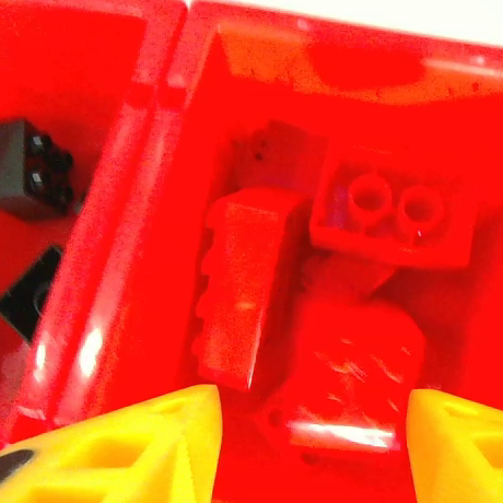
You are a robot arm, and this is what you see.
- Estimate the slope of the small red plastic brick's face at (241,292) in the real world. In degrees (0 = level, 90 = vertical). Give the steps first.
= Normal (right, down, forward): x=-0.26, y=0.02, z=-0.96
Up: x=-0.16, y=-0.24, z=-0.96
Result: 16°
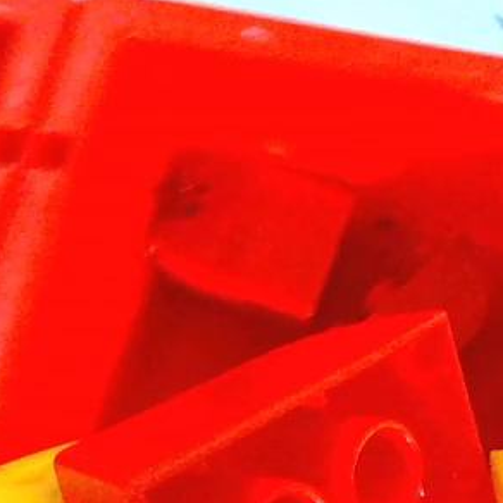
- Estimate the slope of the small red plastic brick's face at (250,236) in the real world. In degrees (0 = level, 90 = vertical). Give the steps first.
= Normal (right, down, forward): x=-0.14, y=-0.17, z=-0.98
Up: x=-0.10, y=-0.27, z=-0.96
Result: 7°
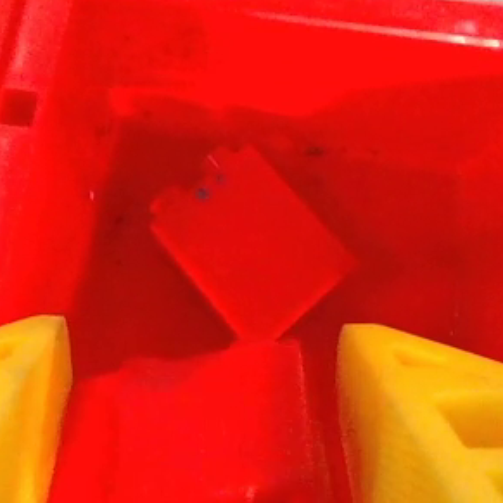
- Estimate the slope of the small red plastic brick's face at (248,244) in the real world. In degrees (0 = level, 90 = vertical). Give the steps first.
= Normal (right, down, forward): x=0.04, y=-0.10, z=-0.99
Up: x=0.05, y=-0.15, z=-0.99
Result: 3°
